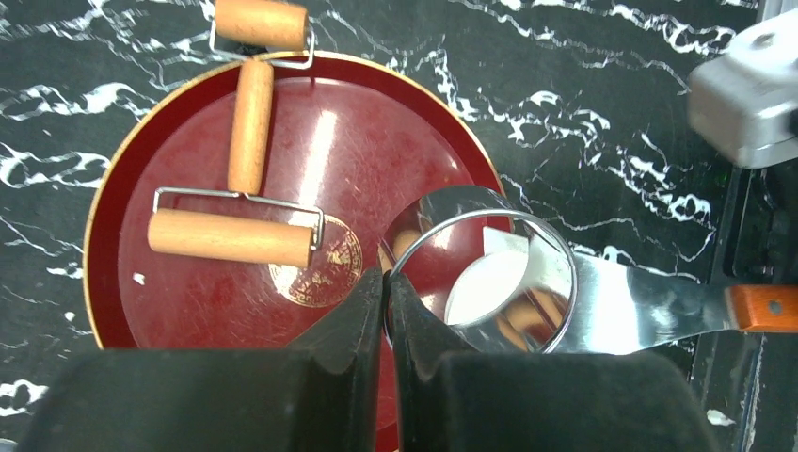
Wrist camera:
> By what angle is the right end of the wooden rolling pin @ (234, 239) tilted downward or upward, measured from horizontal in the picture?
8 degrees downward.
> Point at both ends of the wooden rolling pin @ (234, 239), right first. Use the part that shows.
(310, 250) and (148, 227)
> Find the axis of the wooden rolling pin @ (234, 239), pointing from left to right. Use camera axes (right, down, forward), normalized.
[0.98, 0.15, 0.16]
